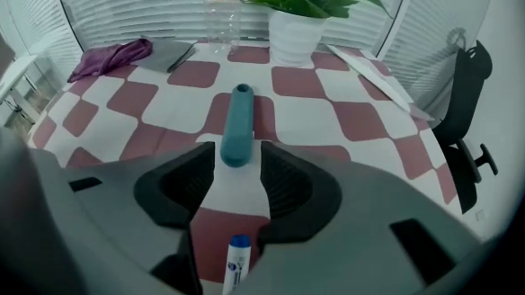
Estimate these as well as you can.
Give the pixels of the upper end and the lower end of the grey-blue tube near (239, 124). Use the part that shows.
(244, 84) and (233, 167)
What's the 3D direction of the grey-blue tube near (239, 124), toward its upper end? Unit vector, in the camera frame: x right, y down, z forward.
(0.01, -0.93, 0.36)
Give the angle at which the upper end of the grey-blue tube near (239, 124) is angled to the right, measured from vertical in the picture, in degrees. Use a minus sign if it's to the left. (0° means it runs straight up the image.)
7
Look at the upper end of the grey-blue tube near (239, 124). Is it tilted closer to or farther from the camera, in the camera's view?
Farther from the camera.
